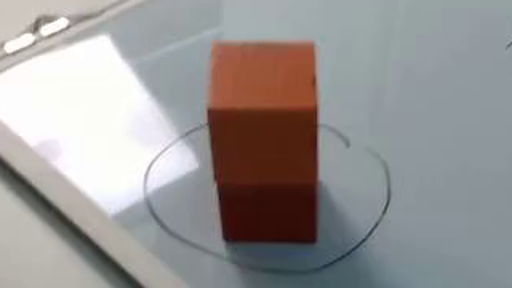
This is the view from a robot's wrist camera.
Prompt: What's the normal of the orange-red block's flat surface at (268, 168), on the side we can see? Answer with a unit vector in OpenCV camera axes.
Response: x=-0.02, y=0.72, z=-0.70

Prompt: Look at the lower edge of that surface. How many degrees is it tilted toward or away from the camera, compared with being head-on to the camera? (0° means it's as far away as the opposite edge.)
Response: away by 47°

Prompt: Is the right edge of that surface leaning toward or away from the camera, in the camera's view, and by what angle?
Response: toward by 1°

